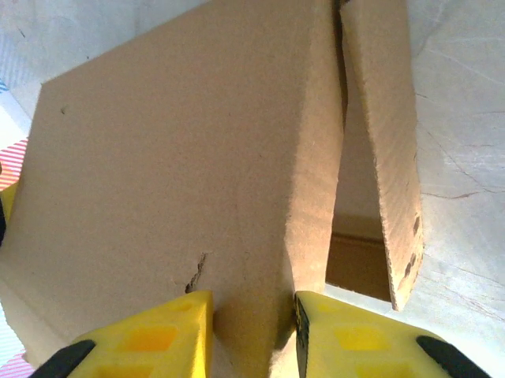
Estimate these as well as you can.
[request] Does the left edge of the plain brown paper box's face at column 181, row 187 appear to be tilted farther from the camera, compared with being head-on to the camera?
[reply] Yes
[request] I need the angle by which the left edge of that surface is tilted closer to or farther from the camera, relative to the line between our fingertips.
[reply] Farther from the camera by 38 degrees
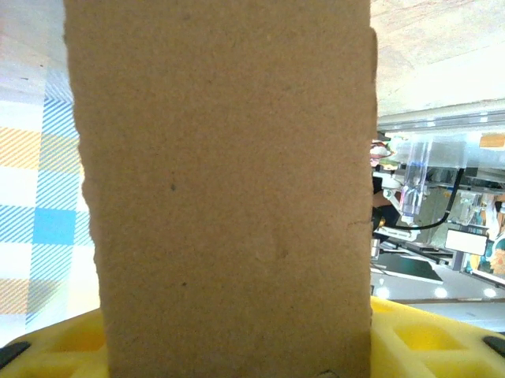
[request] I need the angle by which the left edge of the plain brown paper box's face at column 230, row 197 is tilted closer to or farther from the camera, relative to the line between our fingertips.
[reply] Closer to the camera by 6 degrees
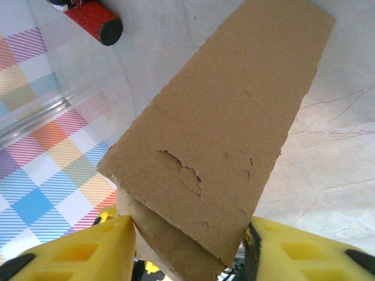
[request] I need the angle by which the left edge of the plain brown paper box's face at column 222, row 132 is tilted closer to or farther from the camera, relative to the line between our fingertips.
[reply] Closer to the camera by 13 degrees
